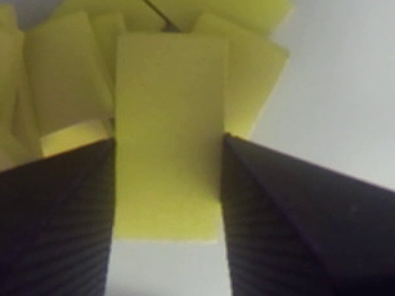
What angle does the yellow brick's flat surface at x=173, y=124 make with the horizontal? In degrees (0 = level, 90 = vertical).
10 degrees.
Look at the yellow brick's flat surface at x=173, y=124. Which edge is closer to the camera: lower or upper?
Upper.
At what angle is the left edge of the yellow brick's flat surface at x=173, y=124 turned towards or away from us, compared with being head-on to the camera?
2 degrees towards.
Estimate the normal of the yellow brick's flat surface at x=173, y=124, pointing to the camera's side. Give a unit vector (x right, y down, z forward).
x=0.07, y=0.22, z=-0.97
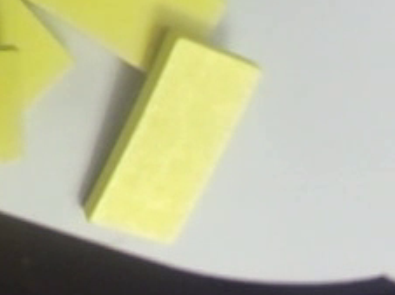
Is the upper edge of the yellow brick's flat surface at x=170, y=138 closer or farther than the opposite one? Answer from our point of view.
Closer.
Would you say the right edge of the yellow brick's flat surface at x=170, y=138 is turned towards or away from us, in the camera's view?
Away.
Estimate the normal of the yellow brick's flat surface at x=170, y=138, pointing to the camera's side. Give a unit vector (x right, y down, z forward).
x=0.38, y=0.31, z=-0.87
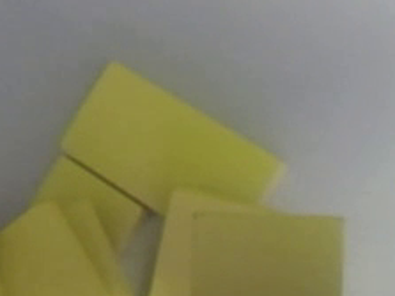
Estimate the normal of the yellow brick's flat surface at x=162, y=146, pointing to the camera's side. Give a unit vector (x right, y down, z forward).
x=-0.18, y=-0.15, z=-0.97
